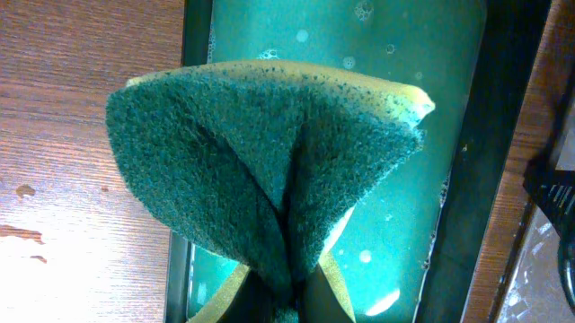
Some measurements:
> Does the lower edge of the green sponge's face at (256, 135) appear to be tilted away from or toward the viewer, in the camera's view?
Away from the viewer.
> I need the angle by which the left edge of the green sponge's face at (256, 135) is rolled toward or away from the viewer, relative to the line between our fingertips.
0 degrees.
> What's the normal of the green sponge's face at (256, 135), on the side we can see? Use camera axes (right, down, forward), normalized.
[0.00, 0.28, -0.96]
